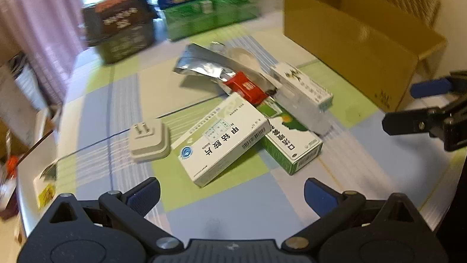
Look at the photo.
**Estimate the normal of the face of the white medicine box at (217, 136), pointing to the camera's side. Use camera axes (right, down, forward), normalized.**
x=-0.32, y=-0.47, z=-0.82

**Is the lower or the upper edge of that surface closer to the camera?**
the lower edge

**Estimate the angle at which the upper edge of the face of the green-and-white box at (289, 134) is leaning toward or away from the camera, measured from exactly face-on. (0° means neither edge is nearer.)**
39° away from the camera

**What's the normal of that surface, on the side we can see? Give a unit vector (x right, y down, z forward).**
x=-0.12, y=-0.63, z=-0.76

